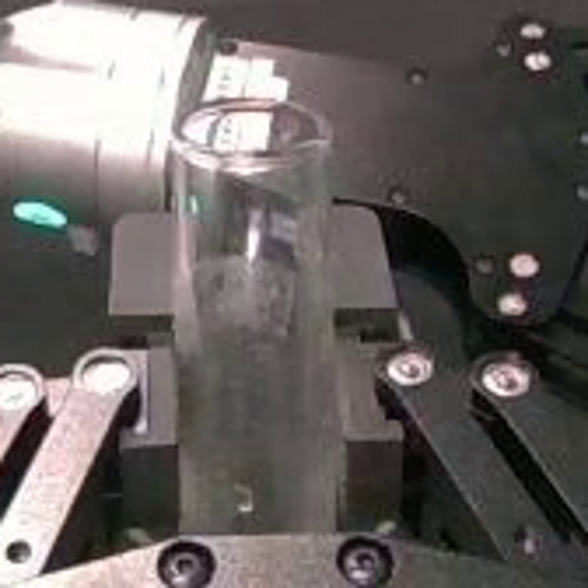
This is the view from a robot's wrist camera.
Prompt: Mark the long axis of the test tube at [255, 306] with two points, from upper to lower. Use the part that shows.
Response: [251, 99] and [260, 534]

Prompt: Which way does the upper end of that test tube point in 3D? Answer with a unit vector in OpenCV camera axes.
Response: (-0.01, -0.99, -0.16)

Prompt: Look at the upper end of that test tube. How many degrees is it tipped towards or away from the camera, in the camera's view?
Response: 10 deg towards.

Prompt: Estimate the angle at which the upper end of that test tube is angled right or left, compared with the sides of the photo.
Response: 1 deg left.

